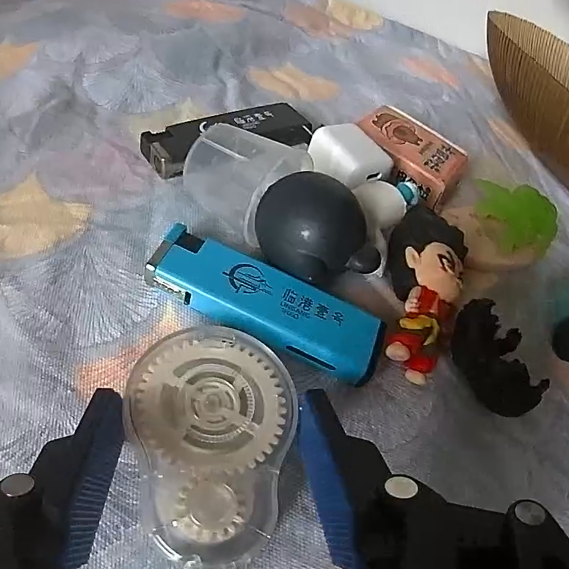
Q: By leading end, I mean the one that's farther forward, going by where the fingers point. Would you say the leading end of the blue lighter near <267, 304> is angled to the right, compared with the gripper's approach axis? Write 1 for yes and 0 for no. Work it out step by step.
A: Ends: left <154, 247>; right <379, 361>
Axis, right to left (right, down, forward): x=-0.89, y=-0.45, z=0.02
Fingers: x=-0.18, y=-0.26, z=0.95
Result: 0
